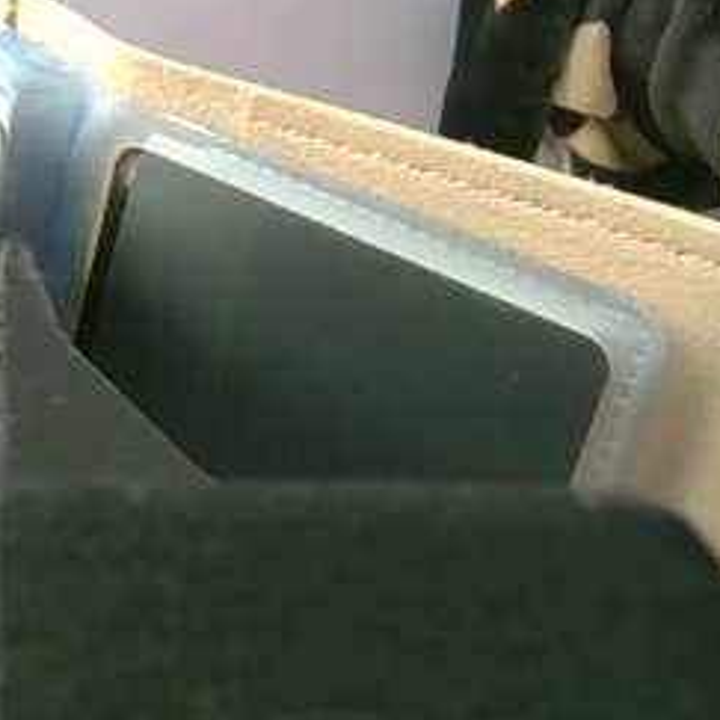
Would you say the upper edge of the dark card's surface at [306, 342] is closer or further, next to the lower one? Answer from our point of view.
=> Closer.
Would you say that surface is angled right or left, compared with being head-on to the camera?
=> Left.
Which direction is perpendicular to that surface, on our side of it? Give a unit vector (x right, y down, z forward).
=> (-0.53, 0.16, -0.84)
